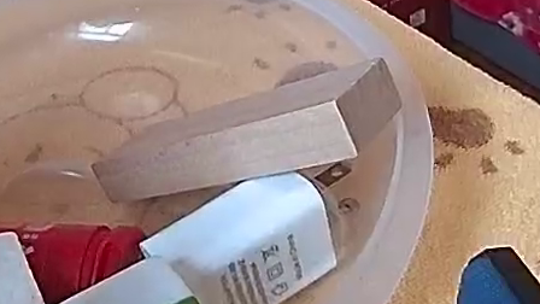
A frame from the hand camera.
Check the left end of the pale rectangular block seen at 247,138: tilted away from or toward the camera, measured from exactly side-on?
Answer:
Away.
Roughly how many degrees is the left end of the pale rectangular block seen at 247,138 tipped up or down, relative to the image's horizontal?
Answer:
16° down.
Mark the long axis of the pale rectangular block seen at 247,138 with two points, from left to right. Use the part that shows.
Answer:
95,179 and 398,94
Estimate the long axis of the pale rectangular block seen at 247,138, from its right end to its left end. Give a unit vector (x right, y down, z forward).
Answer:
(-0.80, 0.21, 0.57)
